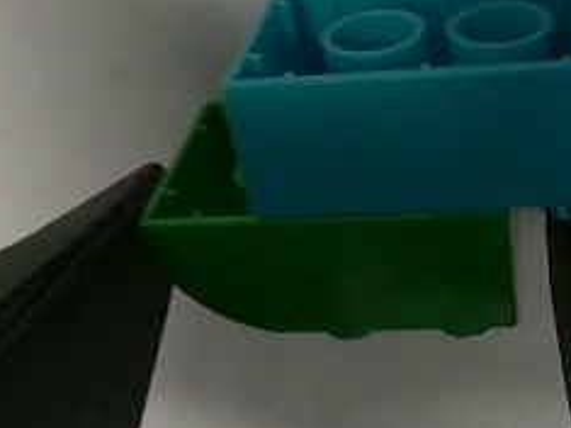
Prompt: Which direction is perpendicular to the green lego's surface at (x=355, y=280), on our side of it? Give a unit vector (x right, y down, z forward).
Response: (-0.21, 0.72, -0.67)

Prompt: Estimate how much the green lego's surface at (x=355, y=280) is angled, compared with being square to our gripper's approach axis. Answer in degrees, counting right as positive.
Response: -7

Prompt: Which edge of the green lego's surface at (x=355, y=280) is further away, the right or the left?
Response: Left

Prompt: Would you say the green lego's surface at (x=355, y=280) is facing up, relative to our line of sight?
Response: No

